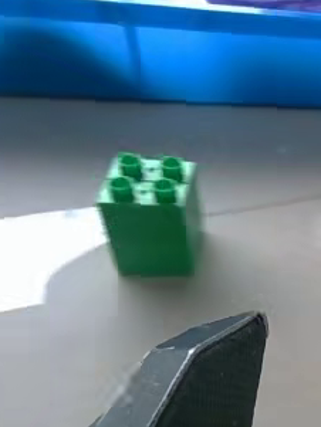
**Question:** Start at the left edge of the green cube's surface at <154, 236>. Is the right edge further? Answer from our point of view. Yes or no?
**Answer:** No.

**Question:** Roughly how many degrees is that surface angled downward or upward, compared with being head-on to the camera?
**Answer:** 42° down.

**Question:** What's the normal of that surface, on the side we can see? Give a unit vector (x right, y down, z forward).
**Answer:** [-0.16, 0.63, -0.76]

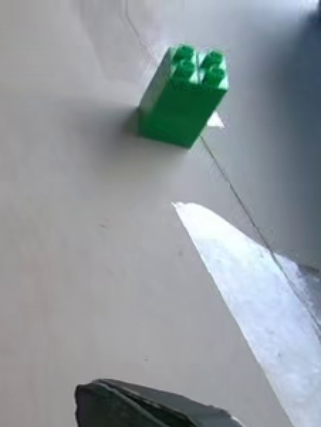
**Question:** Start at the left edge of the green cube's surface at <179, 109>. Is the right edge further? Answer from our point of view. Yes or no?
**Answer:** Yes.

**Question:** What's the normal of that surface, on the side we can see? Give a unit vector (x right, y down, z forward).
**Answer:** [0.11, 0.49, -0.87]

